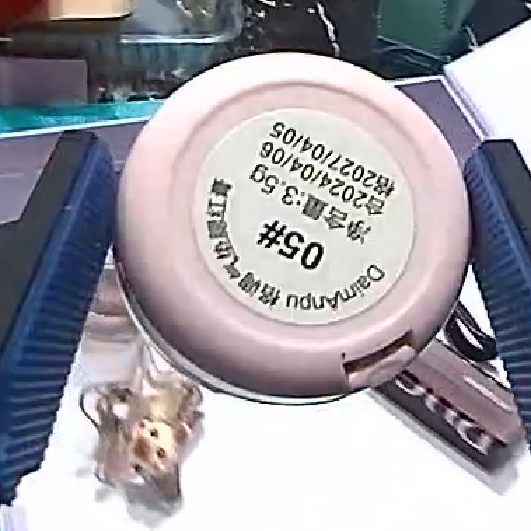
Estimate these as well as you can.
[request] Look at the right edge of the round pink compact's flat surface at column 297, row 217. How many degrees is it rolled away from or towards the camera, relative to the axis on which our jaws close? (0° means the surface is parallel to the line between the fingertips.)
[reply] 9 degrees away from the camera
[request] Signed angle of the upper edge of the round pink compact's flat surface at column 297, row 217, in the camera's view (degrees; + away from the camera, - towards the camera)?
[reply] 17
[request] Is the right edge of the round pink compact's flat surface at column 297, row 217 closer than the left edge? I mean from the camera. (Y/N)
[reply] N
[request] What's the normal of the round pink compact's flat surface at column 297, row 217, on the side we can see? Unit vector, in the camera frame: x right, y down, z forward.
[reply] [0.15, -0.23, -0.96]
